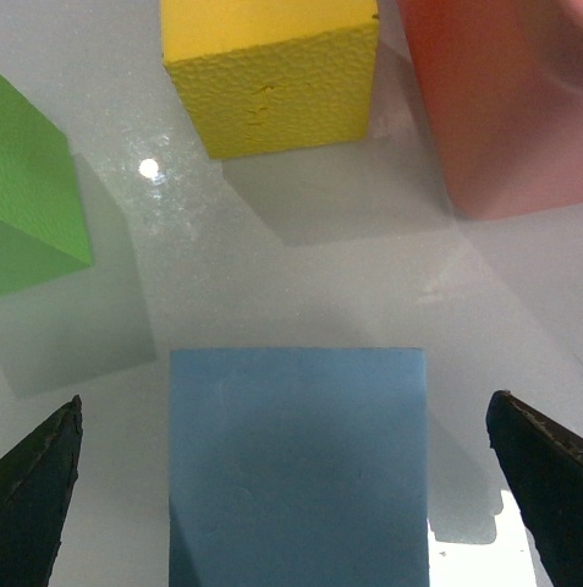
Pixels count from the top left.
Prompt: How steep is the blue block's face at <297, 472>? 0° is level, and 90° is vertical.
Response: 3 degrees

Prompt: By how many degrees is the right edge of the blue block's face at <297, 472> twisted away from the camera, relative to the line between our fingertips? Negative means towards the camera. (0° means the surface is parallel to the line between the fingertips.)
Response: -9

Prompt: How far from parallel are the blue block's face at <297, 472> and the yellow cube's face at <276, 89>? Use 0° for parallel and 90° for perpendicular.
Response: 89 degrees

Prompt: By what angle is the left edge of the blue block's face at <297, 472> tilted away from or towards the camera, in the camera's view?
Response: 0 degrees

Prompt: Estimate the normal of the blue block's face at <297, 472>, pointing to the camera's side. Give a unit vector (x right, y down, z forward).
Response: x=-0.01, y=-0.18, z=-0.98

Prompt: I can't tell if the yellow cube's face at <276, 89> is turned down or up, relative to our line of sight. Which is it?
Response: Down

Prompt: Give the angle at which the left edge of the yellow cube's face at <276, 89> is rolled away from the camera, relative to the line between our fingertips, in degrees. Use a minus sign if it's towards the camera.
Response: -3

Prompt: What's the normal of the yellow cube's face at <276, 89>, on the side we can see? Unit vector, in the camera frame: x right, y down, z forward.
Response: x=0.07, y=0.98, z=-0.20

